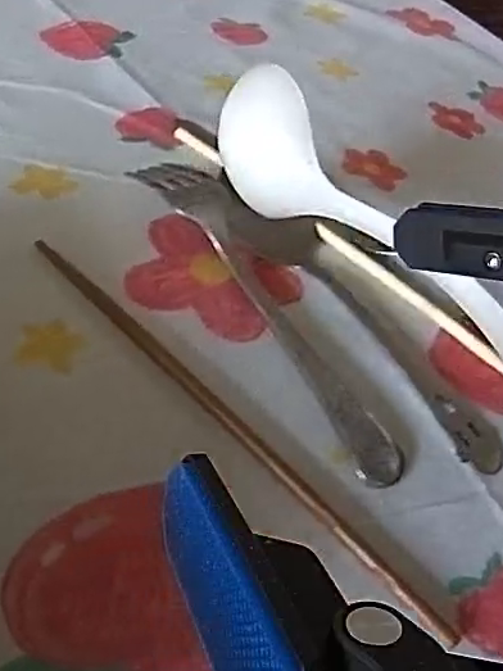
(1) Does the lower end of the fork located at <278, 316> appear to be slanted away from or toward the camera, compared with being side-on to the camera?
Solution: toward
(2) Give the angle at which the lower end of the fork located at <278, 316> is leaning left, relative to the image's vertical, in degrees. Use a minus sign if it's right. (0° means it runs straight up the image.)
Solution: -36
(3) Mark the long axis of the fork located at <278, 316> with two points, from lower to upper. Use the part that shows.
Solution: <392, 484> and <154, 153>
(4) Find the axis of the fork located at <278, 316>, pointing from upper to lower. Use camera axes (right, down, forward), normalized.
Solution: x=0.49, y=0.70, z=-0.52
